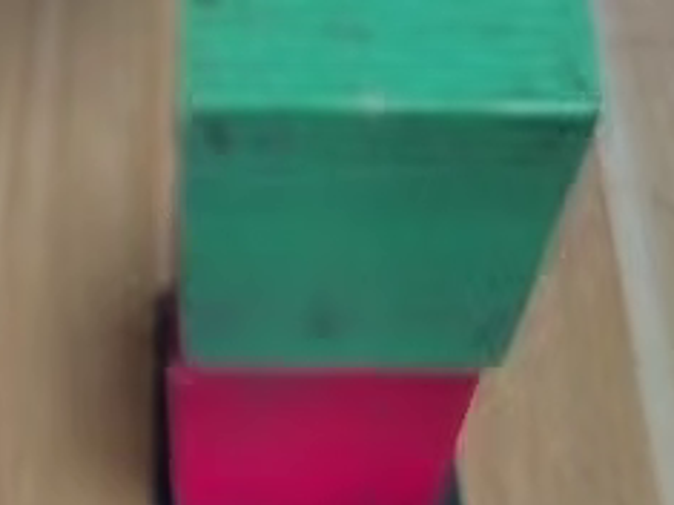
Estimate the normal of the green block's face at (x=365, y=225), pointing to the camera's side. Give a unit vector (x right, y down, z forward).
x=0.05, y=0.74, z=-0.67
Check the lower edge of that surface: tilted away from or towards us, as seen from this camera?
away
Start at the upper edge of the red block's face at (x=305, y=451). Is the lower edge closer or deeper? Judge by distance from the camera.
deeper
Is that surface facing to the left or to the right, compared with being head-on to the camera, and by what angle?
2 degrees right
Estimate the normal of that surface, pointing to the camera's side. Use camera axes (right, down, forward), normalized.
x=0.04, y=0.75, z=-0.66
